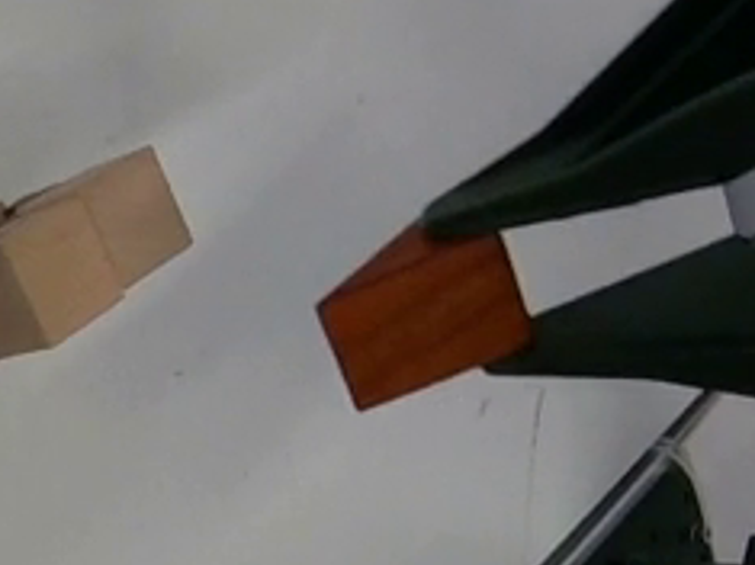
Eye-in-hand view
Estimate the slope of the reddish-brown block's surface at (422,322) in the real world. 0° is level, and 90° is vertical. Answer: 50 degrees
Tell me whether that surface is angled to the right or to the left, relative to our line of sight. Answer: right
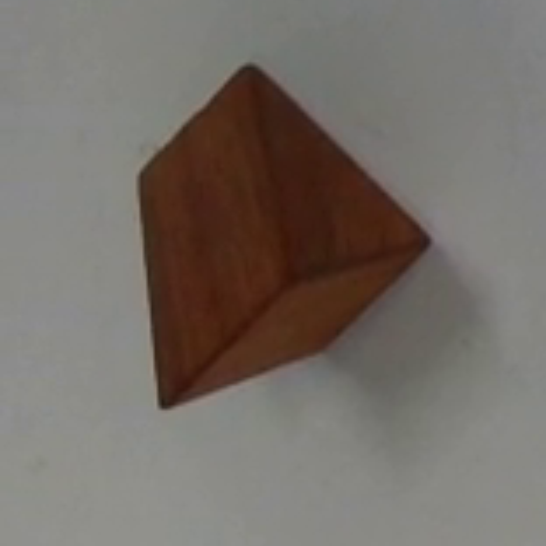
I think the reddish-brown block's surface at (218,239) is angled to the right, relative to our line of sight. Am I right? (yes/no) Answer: no
